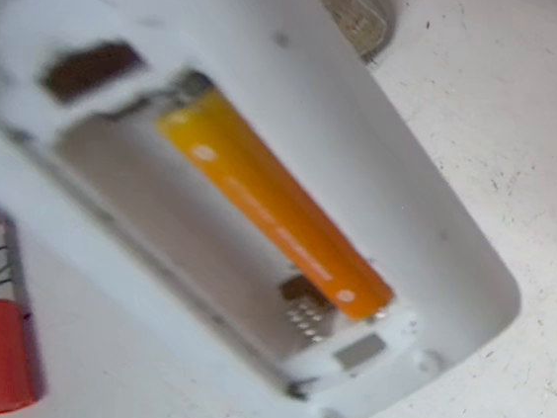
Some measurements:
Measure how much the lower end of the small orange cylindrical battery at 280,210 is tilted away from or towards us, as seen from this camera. away from us by 20 degrees
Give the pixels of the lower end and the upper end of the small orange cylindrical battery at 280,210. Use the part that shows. 377,313 and 170,92
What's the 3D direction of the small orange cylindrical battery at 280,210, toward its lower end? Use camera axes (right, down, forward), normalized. [0.60, 0.73, 0.34]
